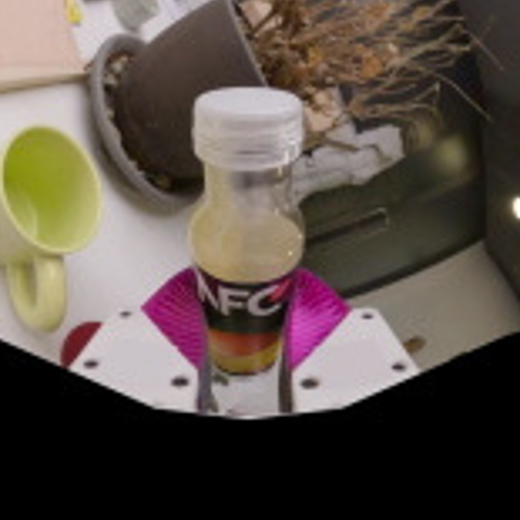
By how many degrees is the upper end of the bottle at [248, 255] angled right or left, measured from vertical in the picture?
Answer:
0°
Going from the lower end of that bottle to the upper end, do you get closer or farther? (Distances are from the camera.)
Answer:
closer
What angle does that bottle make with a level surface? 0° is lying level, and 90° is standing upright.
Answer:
25°
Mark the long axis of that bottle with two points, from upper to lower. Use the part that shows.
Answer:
[248, 88] and [248, 414]
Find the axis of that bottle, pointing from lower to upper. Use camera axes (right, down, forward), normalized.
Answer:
(0.02, -0.77, -0.63)
